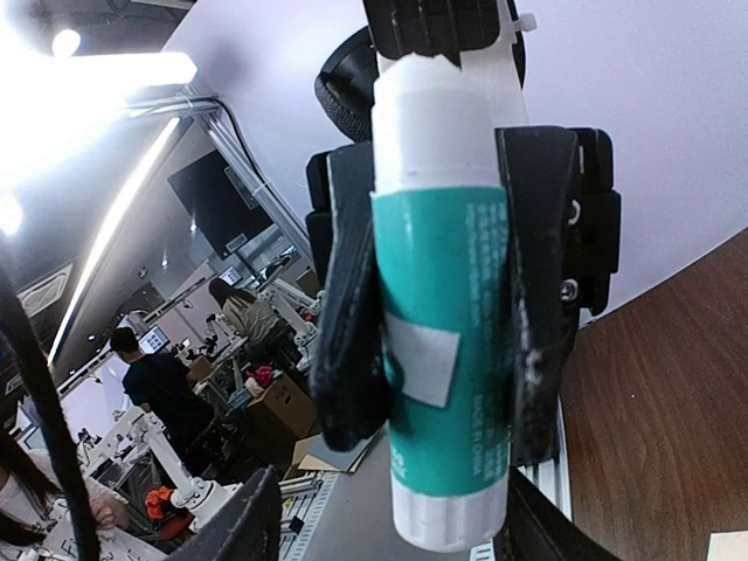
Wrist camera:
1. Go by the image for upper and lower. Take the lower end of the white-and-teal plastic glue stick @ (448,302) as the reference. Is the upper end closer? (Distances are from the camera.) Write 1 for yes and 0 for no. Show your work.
Ends: upper (426,53); lower (451,551)
Axis, lower to upper (right, down, forward): x=-0.07, y=-0.99, z=-0.07
Result: 1
